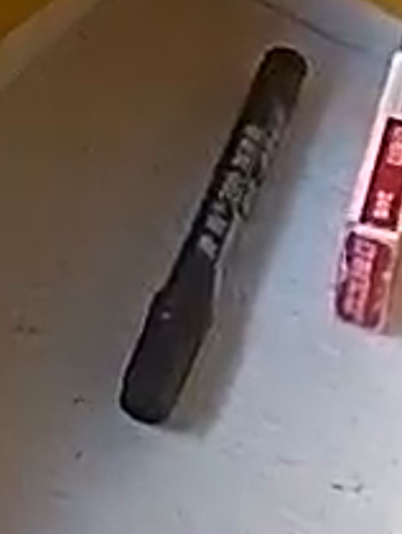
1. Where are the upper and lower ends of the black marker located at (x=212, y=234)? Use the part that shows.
(x=292, y=48) and (x=137, y=420)
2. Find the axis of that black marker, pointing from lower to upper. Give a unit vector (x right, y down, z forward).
x=0.31, y=-0.73, z=0.62
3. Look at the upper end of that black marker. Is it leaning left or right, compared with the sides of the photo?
Right.
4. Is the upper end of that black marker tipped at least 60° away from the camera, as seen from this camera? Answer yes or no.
No.
